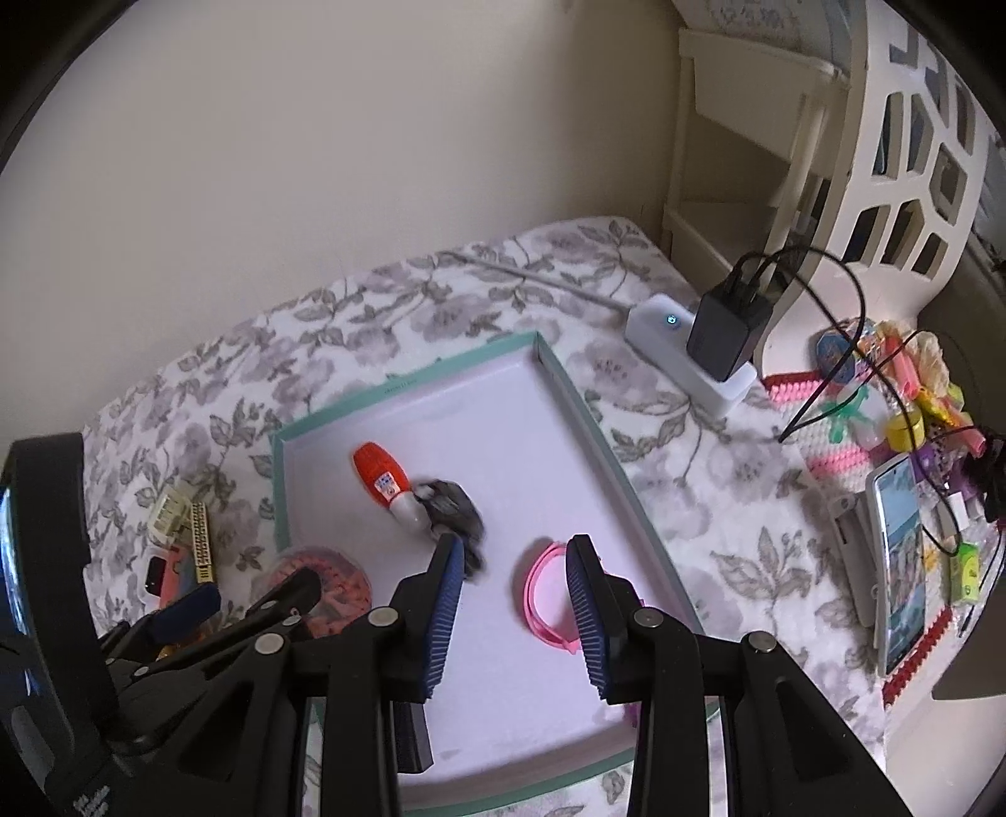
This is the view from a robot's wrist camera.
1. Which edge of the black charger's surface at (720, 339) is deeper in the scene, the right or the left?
the left edge
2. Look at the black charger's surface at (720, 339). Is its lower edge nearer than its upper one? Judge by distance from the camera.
nope
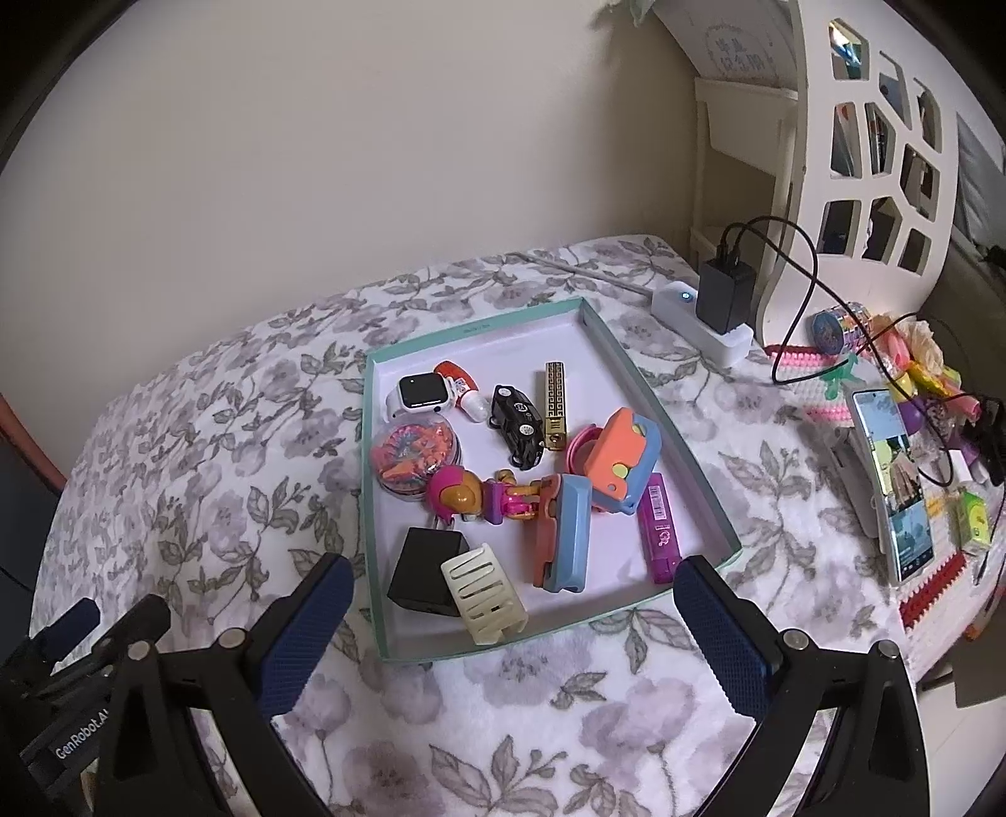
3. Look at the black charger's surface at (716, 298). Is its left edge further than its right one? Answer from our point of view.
yep
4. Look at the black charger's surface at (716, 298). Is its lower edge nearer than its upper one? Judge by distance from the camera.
nope
